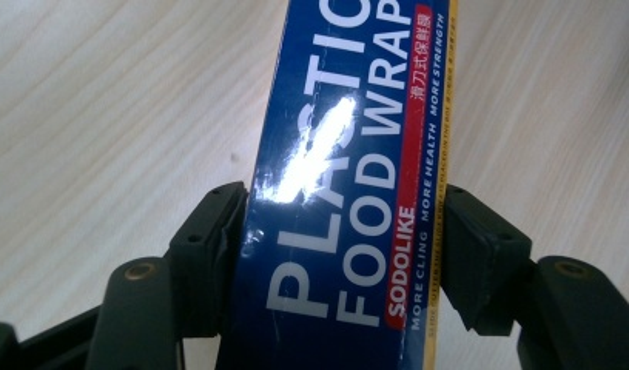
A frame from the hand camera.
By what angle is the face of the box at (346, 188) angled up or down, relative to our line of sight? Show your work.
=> Normal (right, down, forward): (0.07, -0.19, -0.98)
Result: up by 11 degrees
